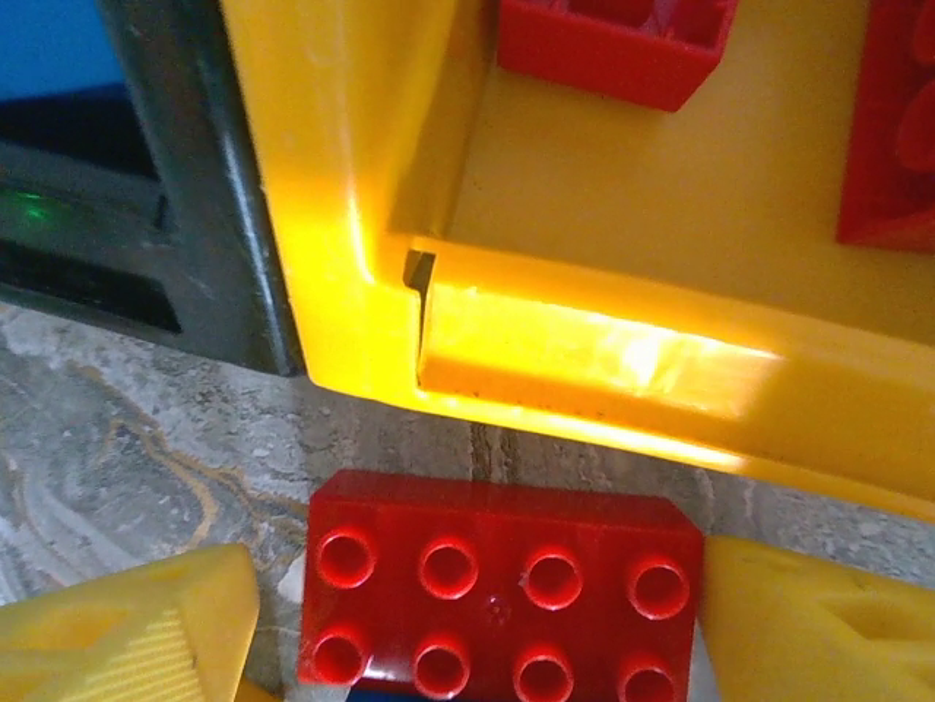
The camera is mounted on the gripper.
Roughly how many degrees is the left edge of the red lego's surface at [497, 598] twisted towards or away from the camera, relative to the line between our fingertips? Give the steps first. Normal (right, down, forward): (-0.04, -0.01, -1.00)
Line between the fingertips: (1.00, -0.02, -0.01)
Result: 2 degrees away from the camera
